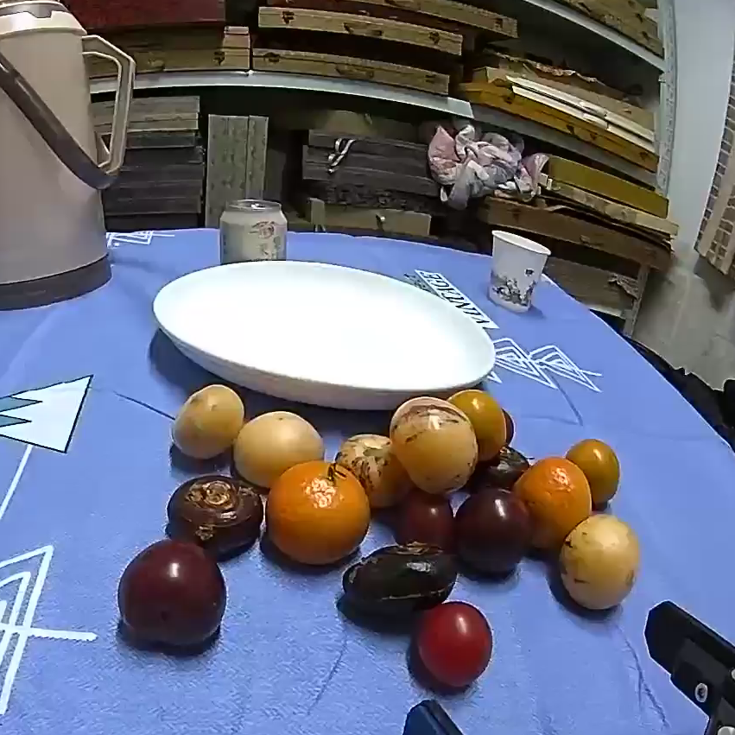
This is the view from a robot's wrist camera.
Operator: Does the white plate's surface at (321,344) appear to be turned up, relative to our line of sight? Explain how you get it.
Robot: Normal (right, down, forward): x=0.18, y=-0.88, z=-0.43
Result: yes
